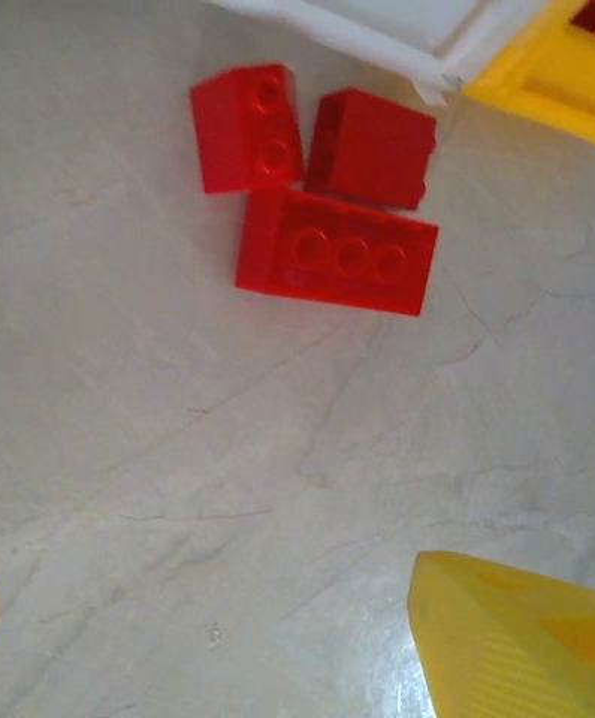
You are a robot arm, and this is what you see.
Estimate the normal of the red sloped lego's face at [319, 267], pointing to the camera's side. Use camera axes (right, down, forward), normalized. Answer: [0.54, 0.19, -0.82]
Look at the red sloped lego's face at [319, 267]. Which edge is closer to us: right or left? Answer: left
